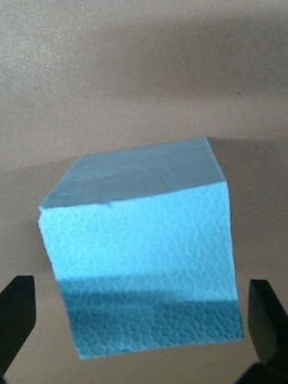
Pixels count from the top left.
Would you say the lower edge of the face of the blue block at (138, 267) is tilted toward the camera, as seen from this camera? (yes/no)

no

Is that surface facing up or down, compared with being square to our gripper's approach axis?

down

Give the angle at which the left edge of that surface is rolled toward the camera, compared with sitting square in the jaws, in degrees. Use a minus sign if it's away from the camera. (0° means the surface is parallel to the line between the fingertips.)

0

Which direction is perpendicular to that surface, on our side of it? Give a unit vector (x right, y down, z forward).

x=-0.06, y=0.33, z=-0.94

